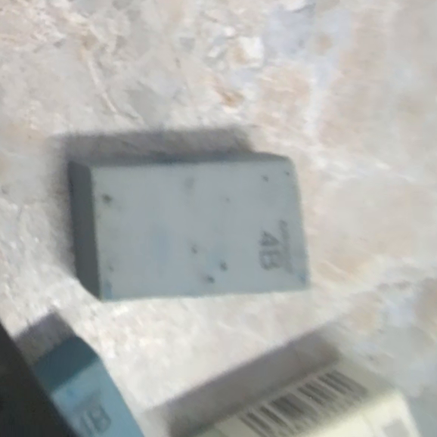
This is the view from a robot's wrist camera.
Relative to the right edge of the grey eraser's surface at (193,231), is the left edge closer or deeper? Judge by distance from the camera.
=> closer
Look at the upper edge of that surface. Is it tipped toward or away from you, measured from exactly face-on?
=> toward me
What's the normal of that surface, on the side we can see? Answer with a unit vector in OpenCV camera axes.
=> x=0.60, y=0.20, z=-0.77
